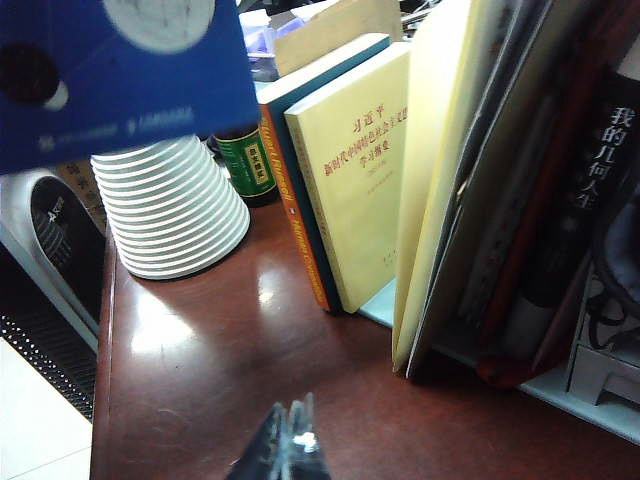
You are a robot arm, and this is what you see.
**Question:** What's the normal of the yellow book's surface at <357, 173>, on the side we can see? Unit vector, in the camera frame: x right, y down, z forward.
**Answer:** (0.64, 0.38, -0.67)

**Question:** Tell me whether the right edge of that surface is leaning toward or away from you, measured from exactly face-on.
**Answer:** away

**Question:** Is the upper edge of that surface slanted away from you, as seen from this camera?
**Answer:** nope

